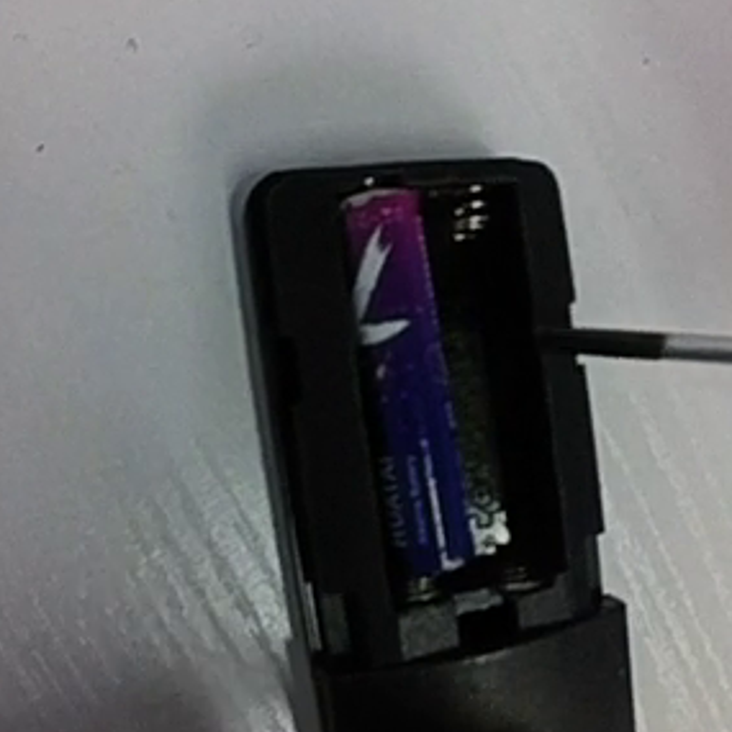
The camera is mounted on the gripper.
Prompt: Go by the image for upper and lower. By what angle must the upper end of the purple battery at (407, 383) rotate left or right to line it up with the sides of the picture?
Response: Turn it 9° right

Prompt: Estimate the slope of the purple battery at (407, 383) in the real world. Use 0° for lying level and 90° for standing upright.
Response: 1°

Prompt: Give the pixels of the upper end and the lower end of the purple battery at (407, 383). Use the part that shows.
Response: (377, 190) and (438, 576)

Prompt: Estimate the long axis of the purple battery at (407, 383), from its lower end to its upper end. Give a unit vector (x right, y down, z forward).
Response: (-0.16, -0.99, 0.01)

